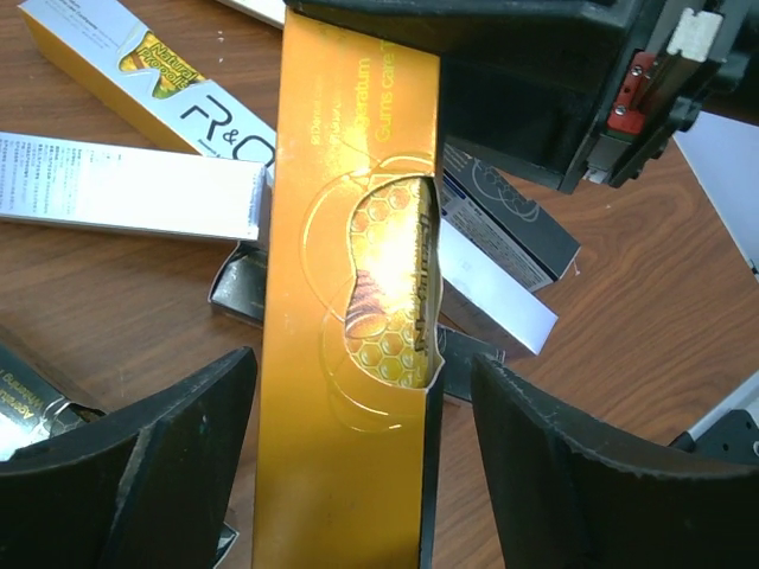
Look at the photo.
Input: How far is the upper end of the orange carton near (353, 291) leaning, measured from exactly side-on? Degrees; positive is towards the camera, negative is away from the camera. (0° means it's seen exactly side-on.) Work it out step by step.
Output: Ends: upper (357, 16); lower (350, 568)
Axis, lower to upper (right, down, forward): [0.01, -1.00, 0.06]
Result: -3
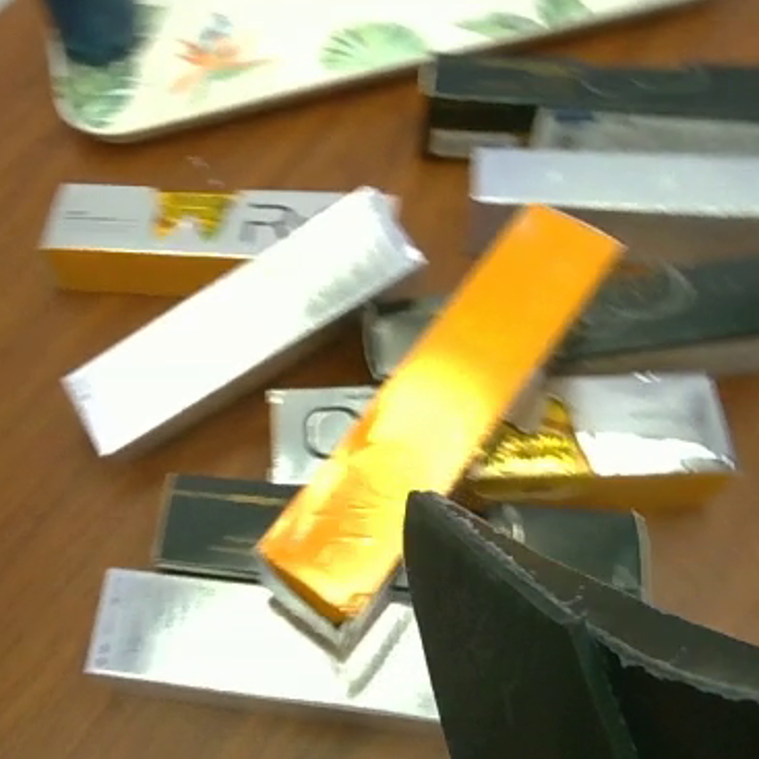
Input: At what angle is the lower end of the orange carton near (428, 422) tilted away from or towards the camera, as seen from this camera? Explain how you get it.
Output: Ends: lower (286, 615); upper (578, 216)
Axis, upper to lower (right, down, forward): [-0.55, 0.72, -0.42]
Result: 27 degrees towards
